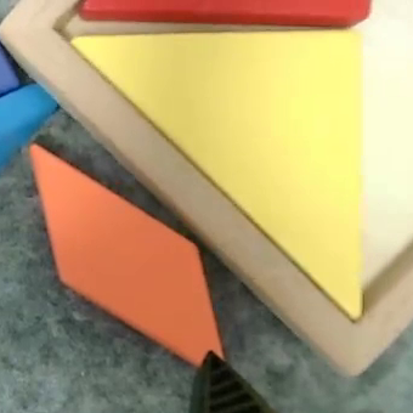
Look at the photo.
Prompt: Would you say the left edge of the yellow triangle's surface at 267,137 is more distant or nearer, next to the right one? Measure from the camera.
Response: Nearer.

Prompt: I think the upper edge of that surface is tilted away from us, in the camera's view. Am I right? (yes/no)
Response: Yes.

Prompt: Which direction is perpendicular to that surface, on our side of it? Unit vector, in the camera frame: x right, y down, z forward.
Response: x=0.27, y=-0.22, z=-0.94

